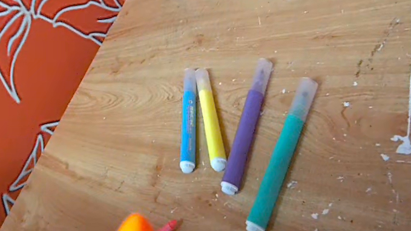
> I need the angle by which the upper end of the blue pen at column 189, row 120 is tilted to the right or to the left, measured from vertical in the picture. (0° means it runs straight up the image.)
To the right by 2 degrees.
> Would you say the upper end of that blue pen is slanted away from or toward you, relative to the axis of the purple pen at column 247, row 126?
Away from me.
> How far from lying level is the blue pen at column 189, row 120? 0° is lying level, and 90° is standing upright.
0 degrees.
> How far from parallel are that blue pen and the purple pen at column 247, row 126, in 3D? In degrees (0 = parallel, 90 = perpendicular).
21 degrees.
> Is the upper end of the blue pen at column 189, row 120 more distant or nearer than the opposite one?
More distant.
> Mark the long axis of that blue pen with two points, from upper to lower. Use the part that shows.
column 190, row 69 and column 187, row 173
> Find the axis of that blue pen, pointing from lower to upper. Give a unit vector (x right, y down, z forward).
x=0.00, y=-0.77, z=0.64
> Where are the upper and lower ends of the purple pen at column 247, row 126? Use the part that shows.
column 266, row 59 and column 228, row 194
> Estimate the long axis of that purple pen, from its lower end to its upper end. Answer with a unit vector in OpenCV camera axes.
x=0.30, y=-0.84, z=0.44
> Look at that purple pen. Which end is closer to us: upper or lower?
The lower end.
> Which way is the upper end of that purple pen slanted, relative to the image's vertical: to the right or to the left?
To the right.
